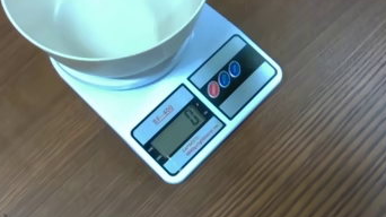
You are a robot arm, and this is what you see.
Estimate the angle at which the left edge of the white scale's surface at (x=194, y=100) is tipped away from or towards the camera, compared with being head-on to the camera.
5° towards
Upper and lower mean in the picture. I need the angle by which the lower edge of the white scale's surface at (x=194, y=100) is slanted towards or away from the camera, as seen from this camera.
19° towards
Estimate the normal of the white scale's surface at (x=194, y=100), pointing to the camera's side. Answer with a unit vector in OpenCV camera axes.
x=0.08, y=-0.31, z=-0.95
